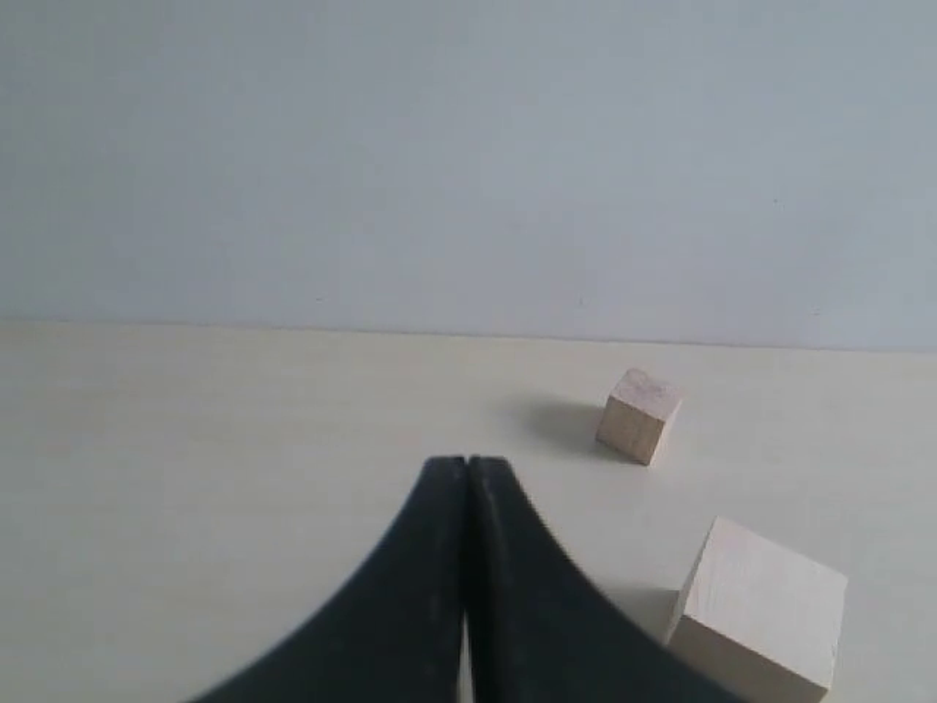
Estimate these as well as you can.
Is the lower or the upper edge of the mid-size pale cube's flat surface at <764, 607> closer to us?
the lower edge
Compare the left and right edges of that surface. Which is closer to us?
the left edge
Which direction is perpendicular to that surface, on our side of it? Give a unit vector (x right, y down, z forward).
[0.13, -0.77, -0.62]
